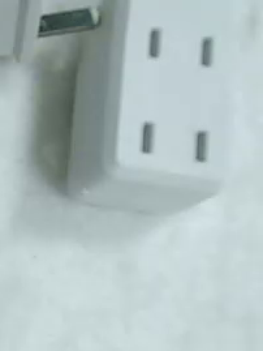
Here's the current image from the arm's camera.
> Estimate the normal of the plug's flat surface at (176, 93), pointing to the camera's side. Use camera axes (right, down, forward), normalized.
x=0.45, y=-0.33, z=-0.83
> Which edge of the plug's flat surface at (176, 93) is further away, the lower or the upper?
upper
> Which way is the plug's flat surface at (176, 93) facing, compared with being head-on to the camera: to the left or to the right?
right
